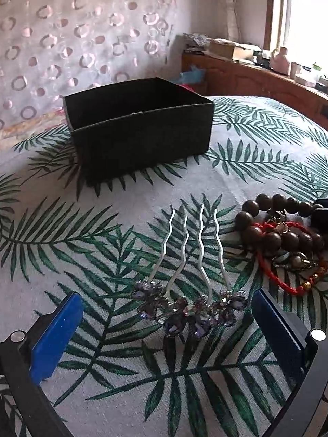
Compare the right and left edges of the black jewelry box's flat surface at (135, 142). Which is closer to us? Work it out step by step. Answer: Normal (right, down, forward): (0.44, 0.70, -0.57)
Result: Left.
